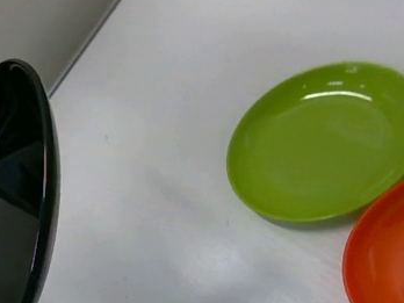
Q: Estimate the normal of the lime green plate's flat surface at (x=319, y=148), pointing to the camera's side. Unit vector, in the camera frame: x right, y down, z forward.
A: (-0.44, -0.47, -0.76)
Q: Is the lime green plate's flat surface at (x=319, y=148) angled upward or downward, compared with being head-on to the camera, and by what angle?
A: 30° up
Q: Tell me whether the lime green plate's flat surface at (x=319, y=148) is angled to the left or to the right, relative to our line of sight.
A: left
